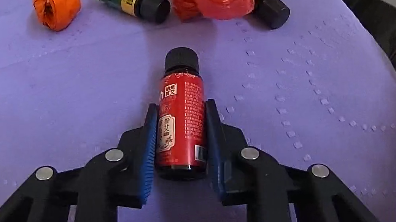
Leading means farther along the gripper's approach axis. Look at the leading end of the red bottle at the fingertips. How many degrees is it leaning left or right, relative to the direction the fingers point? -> 1 degree right
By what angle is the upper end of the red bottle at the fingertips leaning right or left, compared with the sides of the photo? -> 1 degree right
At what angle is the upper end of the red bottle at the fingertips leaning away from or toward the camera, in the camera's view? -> 31 degrees away
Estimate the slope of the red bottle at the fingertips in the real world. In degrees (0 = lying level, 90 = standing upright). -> 3 degrees
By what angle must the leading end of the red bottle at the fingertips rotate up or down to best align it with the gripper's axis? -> turn it 31 degrees down
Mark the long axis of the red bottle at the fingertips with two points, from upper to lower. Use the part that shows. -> 183,47 and 181,179
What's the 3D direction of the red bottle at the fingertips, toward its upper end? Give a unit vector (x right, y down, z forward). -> x=-0.03, y=-0.87, z=0.48
